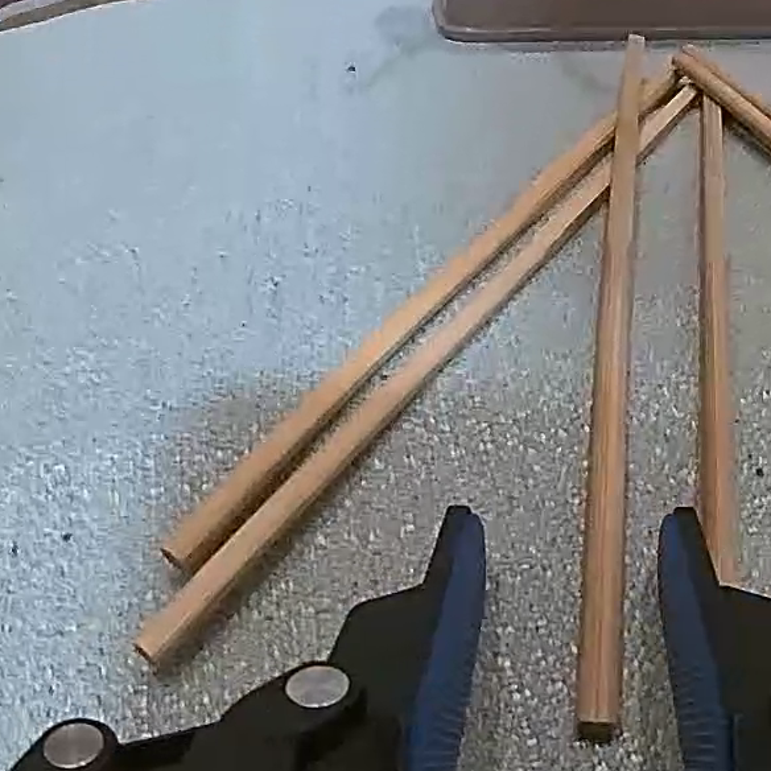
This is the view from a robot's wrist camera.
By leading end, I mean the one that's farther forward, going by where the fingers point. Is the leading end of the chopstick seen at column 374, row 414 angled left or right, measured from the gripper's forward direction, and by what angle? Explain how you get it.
Ends: upper column 613, row 175; lower column 145, row 658
Axis, lower to upper (right, down, forward): [0.58, -0.57, 0.58]
Fingers: [0.21, -0.32, 0.92]
Result: Right by 27 deg.

